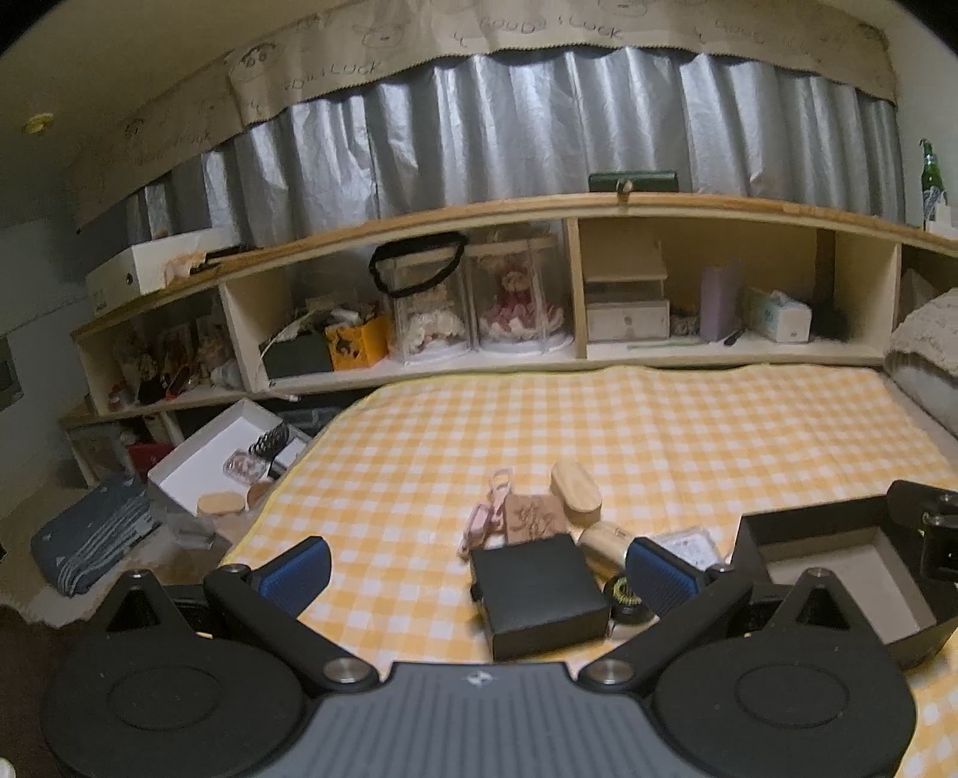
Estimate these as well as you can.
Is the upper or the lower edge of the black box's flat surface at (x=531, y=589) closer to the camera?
lower
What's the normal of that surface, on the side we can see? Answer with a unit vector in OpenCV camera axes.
[-0.10, -0.93, -0.36]
